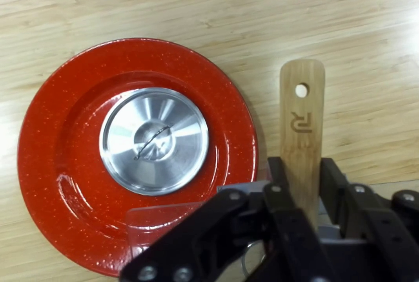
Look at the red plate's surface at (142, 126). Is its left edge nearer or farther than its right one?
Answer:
farther
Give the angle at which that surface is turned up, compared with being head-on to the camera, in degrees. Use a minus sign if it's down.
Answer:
5
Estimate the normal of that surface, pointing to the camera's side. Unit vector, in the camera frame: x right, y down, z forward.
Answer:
[-0.16, -0.03, -0.99]
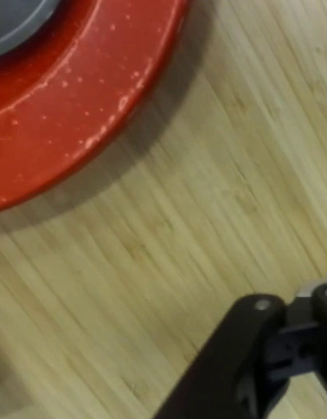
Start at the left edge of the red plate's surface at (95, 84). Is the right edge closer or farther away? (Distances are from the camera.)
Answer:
closer
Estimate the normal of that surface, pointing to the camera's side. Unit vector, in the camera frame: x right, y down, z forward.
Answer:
[-0.47, 0.11, -0.88]
